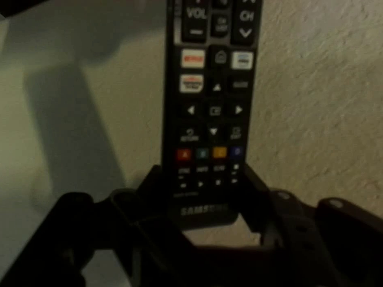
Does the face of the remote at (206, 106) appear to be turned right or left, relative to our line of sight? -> right
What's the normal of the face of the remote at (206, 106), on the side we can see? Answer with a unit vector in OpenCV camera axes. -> [0.35, 0.21, -0.91]
